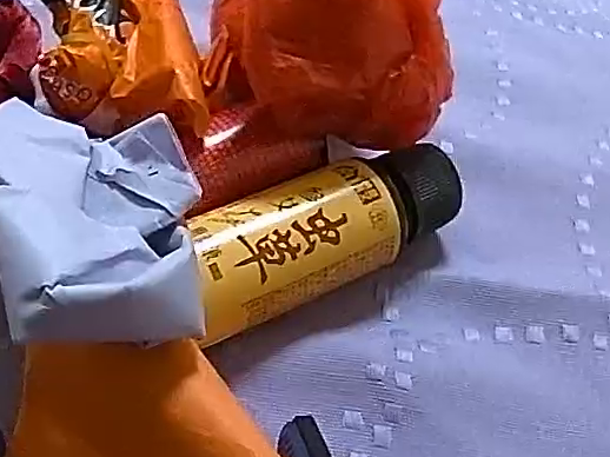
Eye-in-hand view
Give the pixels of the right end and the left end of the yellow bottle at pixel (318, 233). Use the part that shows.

(454, 167) and (180, 299)

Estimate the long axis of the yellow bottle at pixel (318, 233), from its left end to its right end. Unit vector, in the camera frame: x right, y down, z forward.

[0.80, -0.38, 0.46]

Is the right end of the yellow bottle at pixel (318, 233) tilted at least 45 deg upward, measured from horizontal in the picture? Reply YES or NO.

NO

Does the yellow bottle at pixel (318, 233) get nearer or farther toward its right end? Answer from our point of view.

farther

